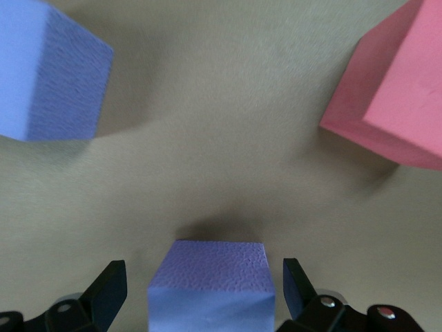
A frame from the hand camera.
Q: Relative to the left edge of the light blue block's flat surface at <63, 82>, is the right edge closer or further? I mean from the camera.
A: Further.
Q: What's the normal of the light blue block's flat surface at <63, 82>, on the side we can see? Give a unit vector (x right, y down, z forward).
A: [0.96, 0.29, -0.06]
